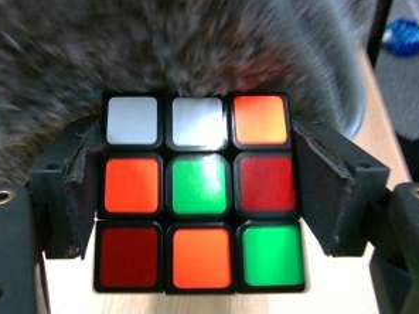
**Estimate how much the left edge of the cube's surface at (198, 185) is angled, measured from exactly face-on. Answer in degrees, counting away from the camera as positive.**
-4

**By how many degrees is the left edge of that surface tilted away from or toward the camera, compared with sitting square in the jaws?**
1° away

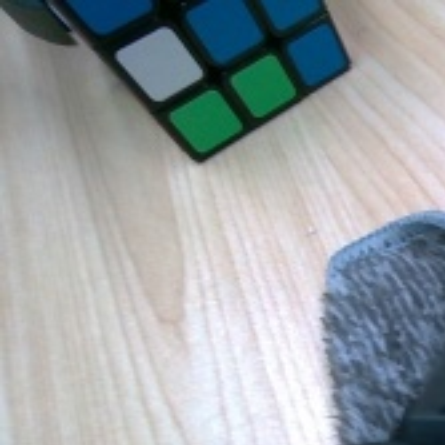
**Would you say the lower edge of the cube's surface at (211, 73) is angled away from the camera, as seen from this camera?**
yes

